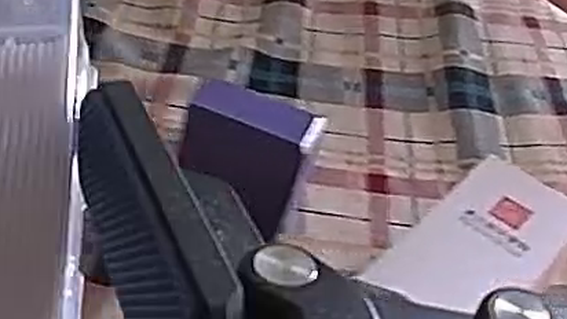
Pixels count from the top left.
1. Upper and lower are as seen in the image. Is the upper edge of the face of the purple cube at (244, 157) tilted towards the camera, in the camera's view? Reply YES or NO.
YES
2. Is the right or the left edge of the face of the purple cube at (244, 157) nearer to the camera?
Right.
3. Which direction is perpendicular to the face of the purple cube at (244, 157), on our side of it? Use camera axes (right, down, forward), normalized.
x=-0.30, y=0.47, z=-0.83
